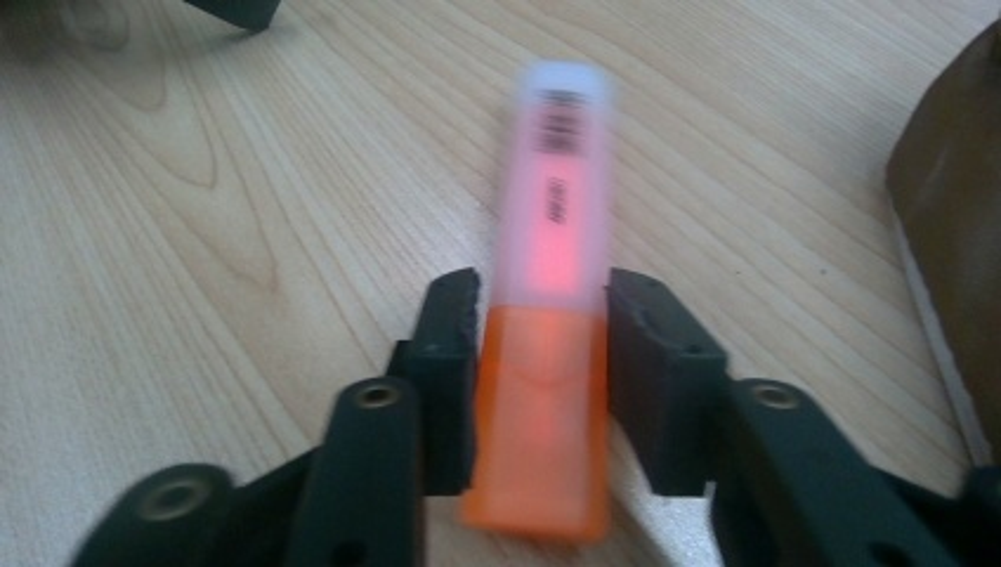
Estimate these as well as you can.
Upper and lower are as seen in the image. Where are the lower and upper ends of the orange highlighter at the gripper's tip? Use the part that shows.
528,536 and 572,62
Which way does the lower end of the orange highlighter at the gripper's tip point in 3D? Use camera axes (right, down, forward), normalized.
(-0.13, 0.89, -0.44)
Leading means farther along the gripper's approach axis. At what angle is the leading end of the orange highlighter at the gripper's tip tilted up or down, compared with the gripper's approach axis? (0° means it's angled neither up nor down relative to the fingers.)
up by 46°
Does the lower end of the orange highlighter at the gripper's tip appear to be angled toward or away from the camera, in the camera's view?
toward the camera
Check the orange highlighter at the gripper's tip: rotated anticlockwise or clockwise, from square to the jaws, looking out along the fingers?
clockwise
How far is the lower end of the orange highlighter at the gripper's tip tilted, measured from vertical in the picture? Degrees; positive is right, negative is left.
-5
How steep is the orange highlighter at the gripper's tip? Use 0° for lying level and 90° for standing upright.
4°
